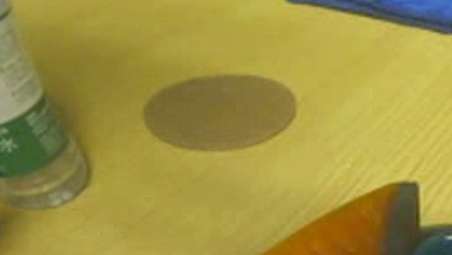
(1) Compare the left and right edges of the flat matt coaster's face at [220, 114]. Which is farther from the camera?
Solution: Left
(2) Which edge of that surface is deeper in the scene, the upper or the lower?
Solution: Upper
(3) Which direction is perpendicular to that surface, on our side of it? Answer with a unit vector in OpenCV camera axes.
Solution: [-0.13, -0.82, -0.56]
